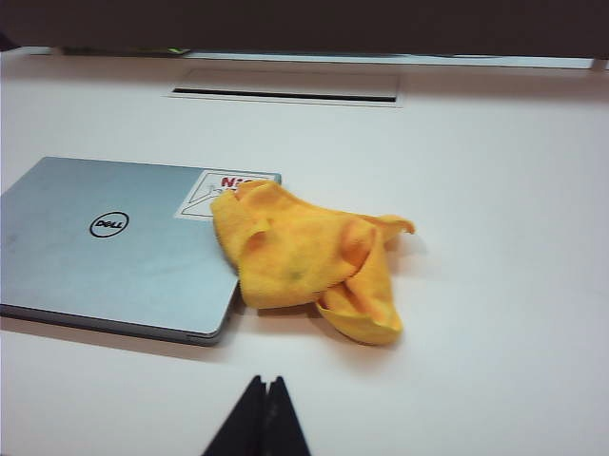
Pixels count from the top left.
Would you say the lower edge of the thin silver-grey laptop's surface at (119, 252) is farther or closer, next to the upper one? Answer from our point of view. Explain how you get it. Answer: Normal (right, down, forward): x=-0.07, y=-0.73, z=-0.68
Result: Closer
